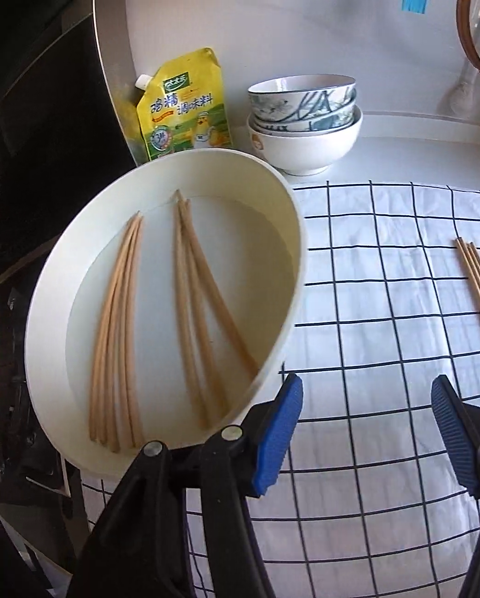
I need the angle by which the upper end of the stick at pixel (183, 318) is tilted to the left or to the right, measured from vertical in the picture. Left by 6°.
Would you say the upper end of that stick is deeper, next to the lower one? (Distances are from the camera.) Yes.
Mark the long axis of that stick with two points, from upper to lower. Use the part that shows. (180, 204) and (204, 429)
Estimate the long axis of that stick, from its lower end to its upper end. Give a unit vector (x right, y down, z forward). (-0.18, -0.84, 0.52)
